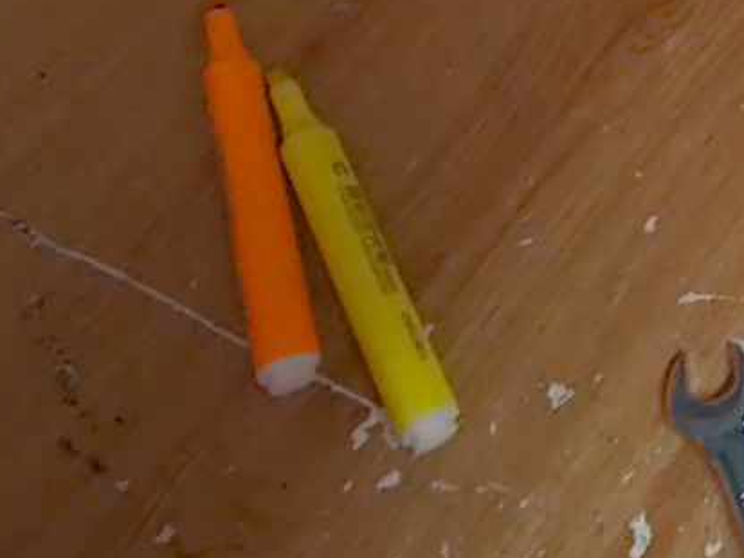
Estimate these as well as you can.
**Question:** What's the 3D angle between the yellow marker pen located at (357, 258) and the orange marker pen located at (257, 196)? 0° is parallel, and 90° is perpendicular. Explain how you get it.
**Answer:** Ends: upper (274, 70); lower (440, 445)
Axis, lower to upper (right, down, forward): x=-0.39, y=-0.82, z=0.42
Other ends: upper (221, 4); lower (294, 391)
Other axis, lower to upper: x=-0.25, y=-0.89, z=0.38
Result: 10°

